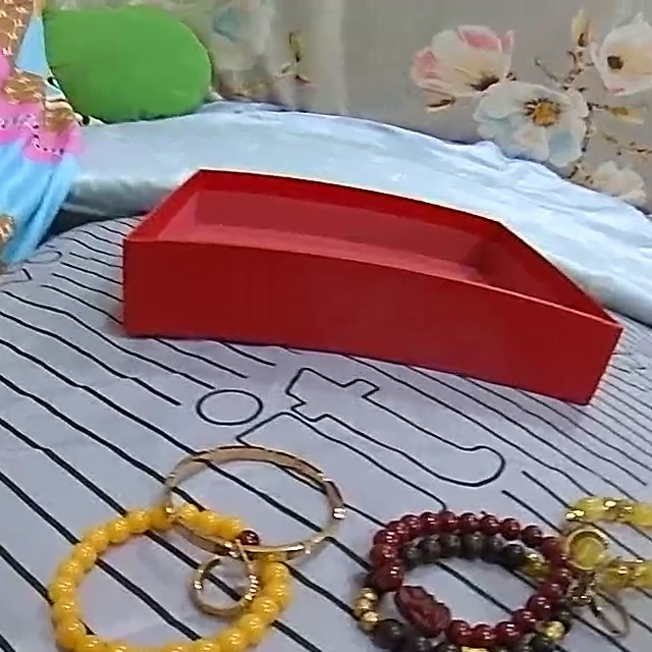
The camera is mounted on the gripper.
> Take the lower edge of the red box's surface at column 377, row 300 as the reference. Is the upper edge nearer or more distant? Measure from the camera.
nearer
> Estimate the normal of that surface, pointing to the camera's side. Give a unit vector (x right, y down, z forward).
(0.04, 0.40, -0.92)
